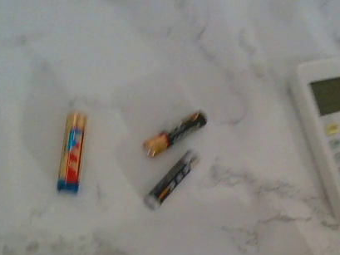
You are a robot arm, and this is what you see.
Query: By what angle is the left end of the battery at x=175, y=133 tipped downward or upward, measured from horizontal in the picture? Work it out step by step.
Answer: Ends: left x=145, y=151; right x=205, y=115
Result: down by 31 degrees
